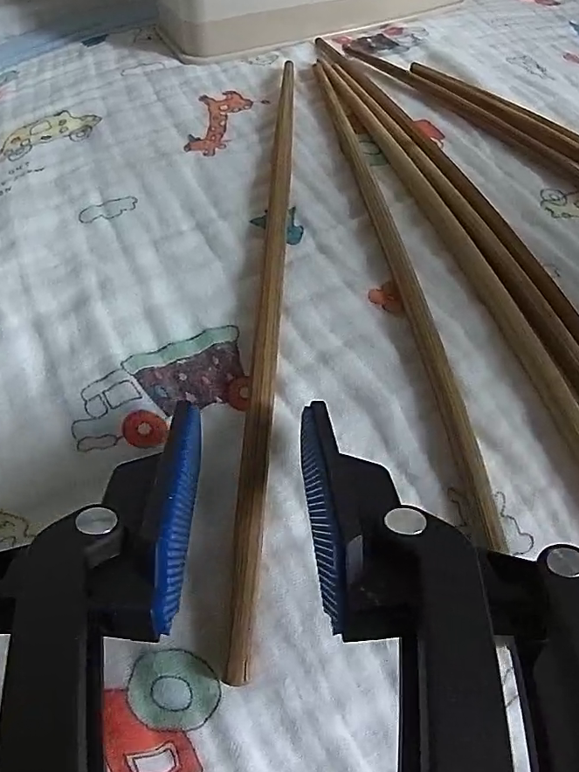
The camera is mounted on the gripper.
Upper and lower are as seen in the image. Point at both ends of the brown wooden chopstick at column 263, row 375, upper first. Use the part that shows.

column 289, row 60 and column 232, row 685

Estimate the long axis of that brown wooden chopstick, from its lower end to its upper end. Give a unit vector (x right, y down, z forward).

x=0.06, y=-0.90, z=0.43

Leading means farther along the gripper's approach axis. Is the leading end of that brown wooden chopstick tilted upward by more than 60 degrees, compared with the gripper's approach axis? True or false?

False

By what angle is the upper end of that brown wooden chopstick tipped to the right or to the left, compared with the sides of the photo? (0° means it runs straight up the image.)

Right by 5 degrees

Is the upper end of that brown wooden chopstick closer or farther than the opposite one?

Farther

